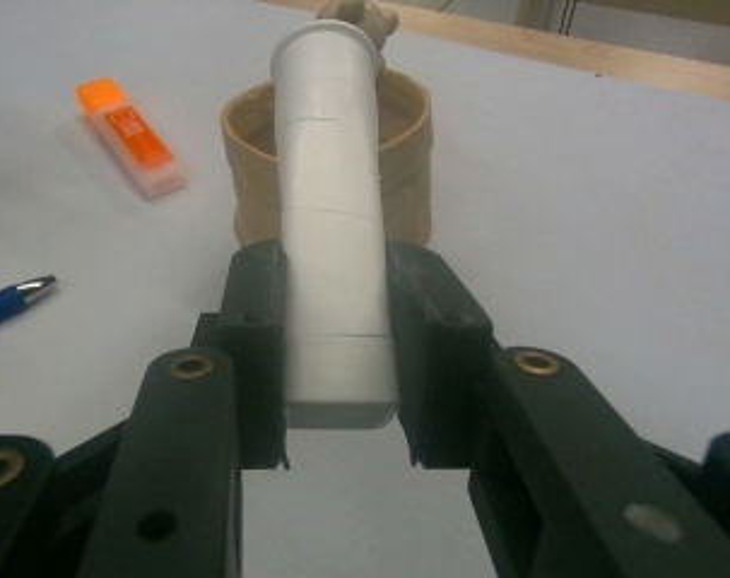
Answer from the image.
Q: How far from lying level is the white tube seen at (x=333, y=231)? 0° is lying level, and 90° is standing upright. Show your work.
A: Ends: lower (x=346, y=428); upper (x=318, y=20)
Axis, upper to lower (right, down, forward): [0.08, 0.90, -0.43]
Up: [0.06, -0.67, -0.74]
Result: 16 deg
